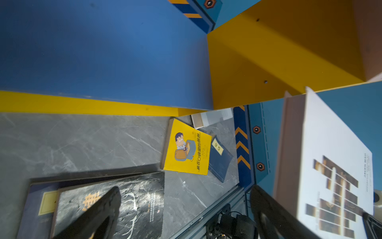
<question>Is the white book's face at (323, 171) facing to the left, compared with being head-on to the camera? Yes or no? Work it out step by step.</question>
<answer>Normal (right, down, forward): [0.46, -0.06, -0.88]
Result: no</answer>
